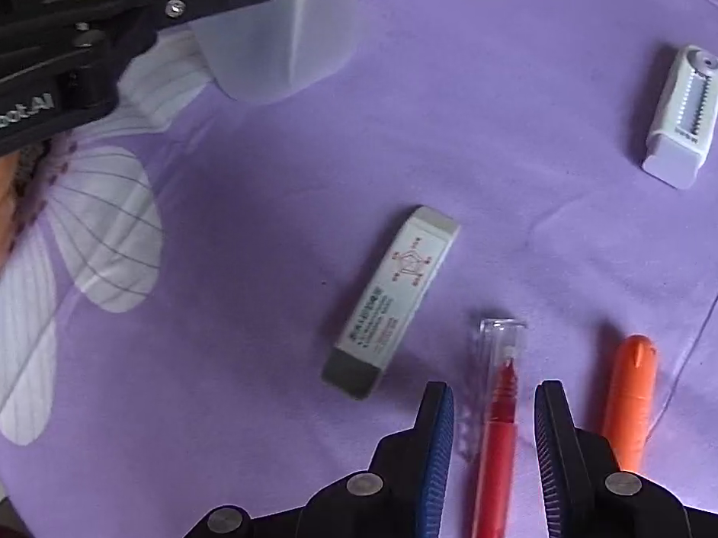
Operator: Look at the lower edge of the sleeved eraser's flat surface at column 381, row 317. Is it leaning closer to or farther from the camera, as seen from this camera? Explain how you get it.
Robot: Normal (right, down, forward): [-0.11, -0.32, -0.94]
Result: closer
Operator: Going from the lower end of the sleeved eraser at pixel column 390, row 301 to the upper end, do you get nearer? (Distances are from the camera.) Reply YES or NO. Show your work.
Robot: Ends: upper column 440, row 212; lower column 342, row 392
Axis, lower to upper (right, down, forward): [0.50, -0.84, 0.23]
Result: NO
